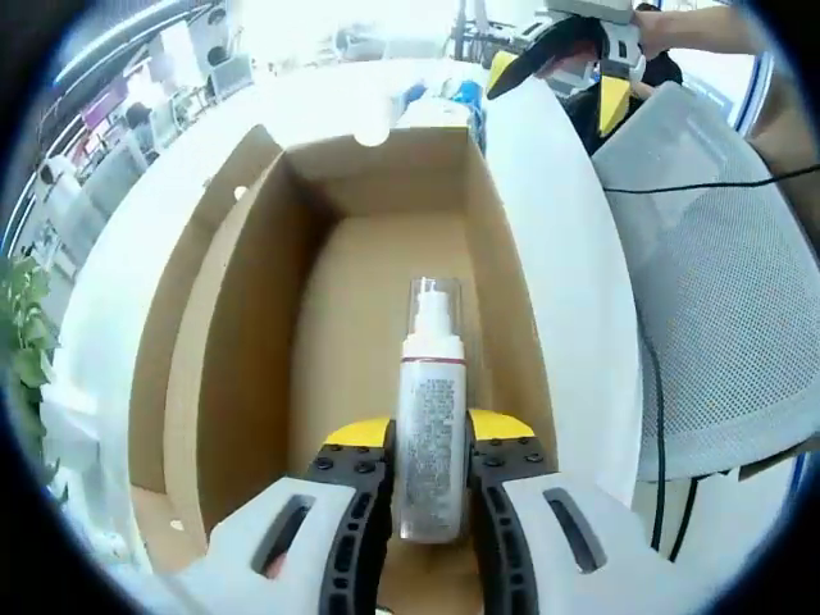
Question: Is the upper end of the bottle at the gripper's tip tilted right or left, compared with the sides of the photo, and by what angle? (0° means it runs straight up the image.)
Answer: 1 deg right

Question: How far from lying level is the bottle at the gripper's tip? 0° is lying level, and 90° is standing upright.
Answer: 8 deg

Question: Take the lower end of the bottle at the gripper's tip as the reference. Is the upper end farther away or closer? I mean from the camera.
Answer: farther away

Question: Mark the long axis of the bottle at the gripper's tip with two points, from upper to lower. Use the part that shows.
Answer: (433,278) and (427,542)

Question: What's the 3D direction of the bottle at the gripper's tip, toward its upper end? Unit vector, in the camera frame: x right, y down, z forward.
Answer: [0.06, -0.83, 0.55]

